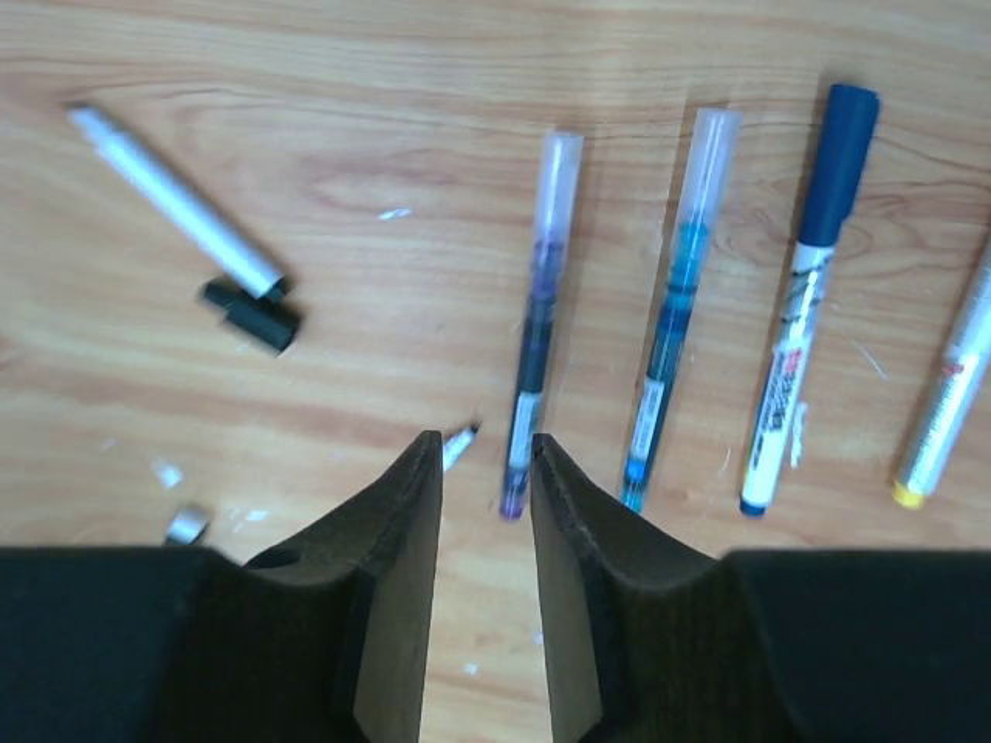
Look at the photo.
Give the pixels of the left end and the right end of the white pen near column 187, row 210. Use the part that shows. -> column 72, row 104 and column 282, row 298
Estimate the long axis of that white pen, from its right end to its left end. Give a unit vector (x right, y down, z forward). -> (-0.70, -0.68, -0.22)
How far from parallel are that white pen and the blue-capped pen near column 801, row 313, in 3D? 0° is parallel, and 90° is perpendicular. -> 46 deg.
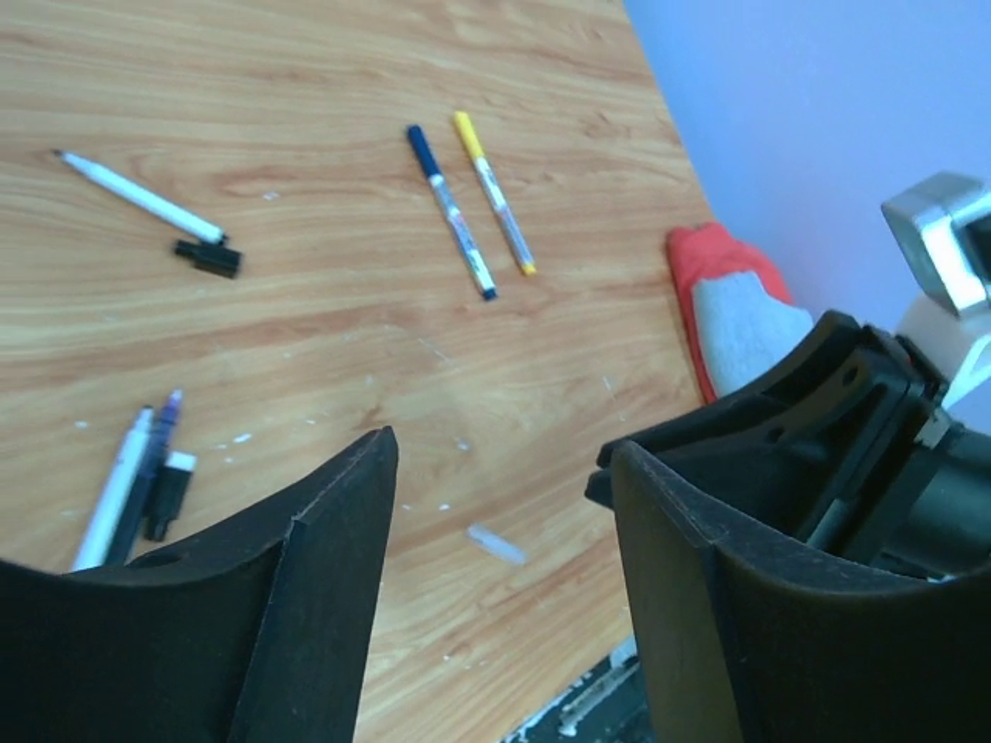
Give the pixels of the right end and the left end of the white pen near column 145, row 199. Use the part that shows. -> column 223, row 240 and column 54, row 151
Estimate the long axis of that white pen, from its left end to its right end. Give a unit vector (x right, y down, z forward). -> (0.81, 0.44, 0.39)
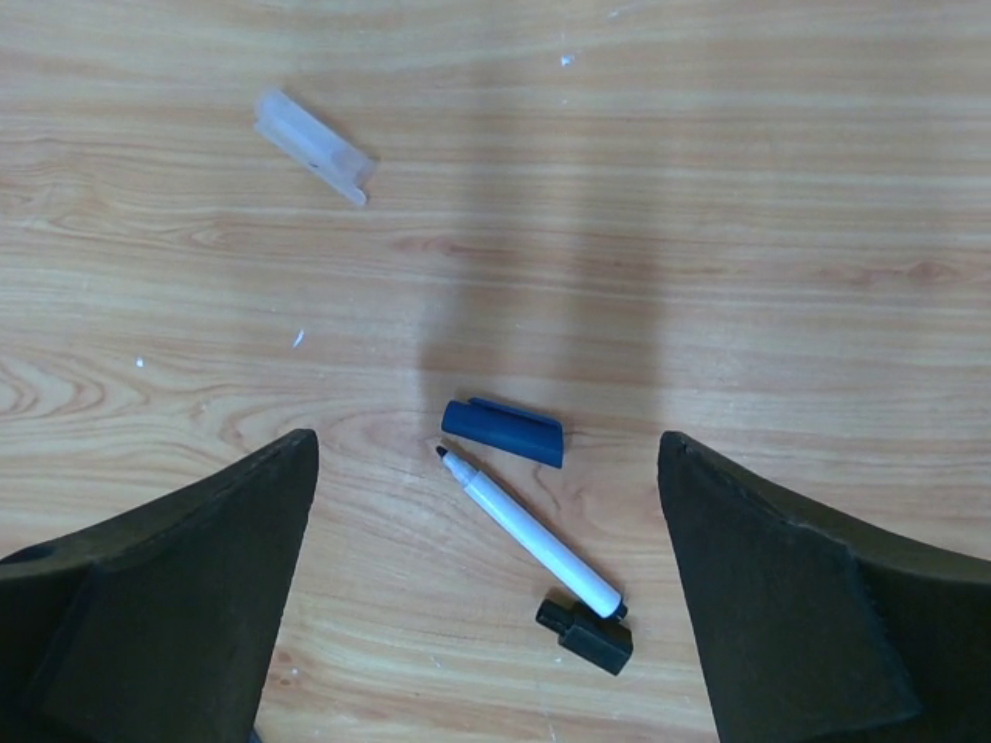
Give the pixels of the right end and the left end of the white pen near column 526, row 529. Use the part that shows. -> column 622, row 618 and column 437, row 447
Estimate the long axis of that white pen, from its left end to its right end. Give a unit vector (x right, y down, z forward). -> (0.73, 0.68, 0.01)
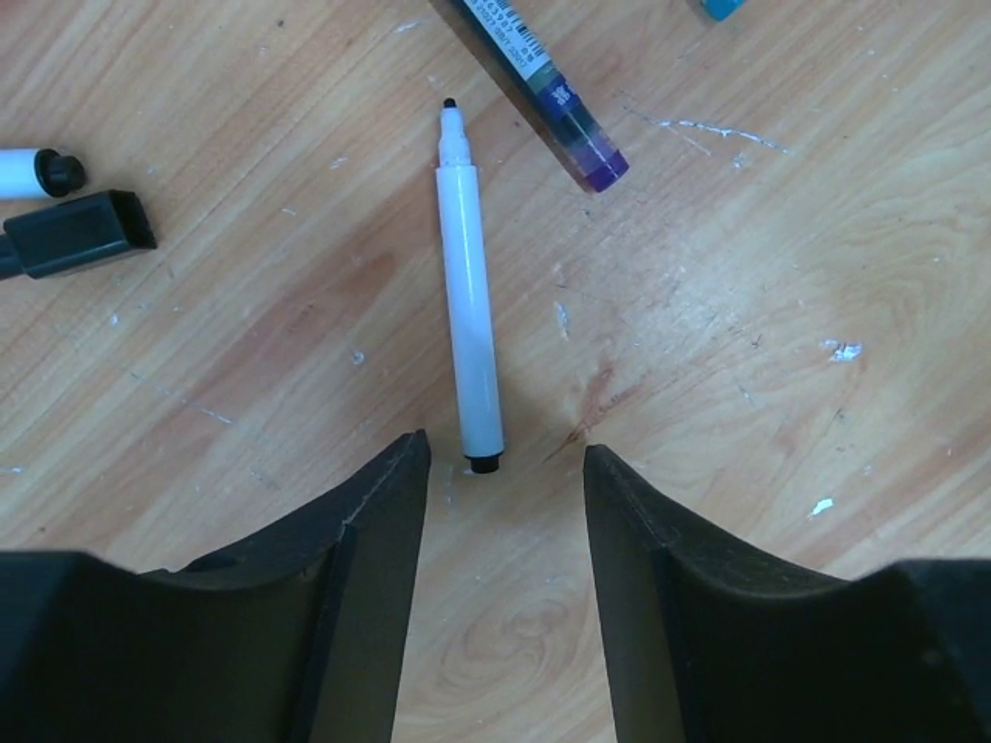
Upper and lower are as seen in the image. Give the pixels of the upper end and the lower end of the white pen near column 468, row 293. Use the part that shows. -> column 448, row 99 and column 486, row 473
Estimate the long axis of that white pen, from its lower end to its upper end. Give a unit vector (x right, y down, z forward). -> (-0.09, -0.97, -0.23)
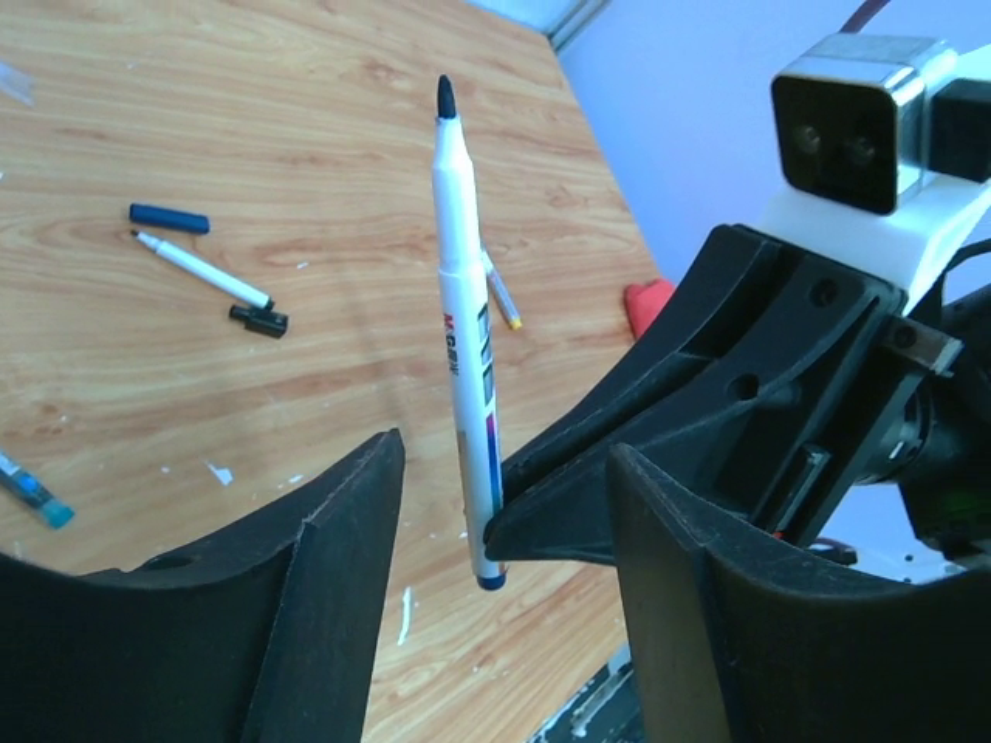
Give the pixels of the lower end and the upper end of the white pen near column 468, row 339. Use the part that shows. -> column 490, row 589 and column 445, row 76
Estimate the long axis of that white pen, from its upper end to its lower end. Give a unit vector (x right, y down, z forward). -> (0.05, 0.87, 0.49)
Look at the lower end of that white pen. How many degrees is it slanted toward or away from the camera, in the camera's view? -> Away from the camera by 31 deg.
